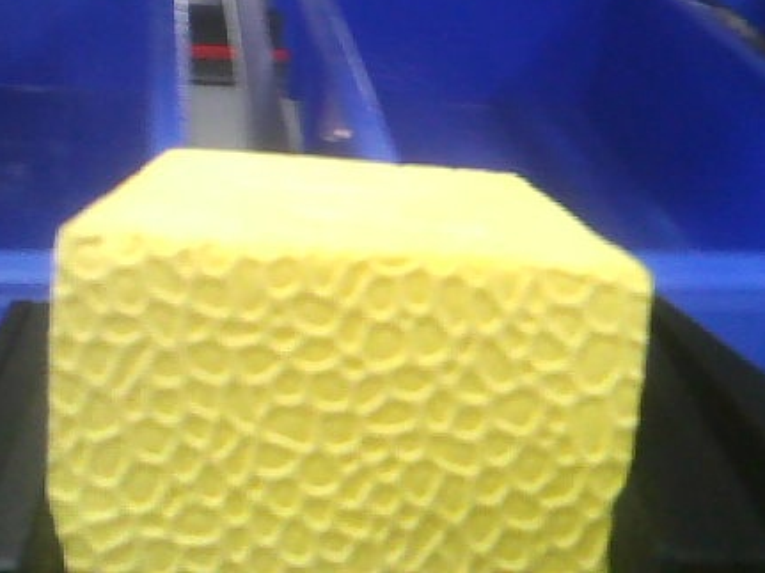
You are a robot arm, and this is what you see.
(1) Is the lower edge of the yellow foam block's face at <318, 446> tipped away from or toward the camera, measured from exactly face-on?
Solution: away
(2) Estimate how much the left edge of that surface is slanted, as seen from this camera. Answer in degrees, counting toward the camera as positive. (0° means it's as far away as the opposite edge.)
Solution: 4
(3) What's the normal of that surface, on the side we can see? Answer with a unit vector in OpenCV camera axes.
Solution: (0.12, 0.45, -0.88)
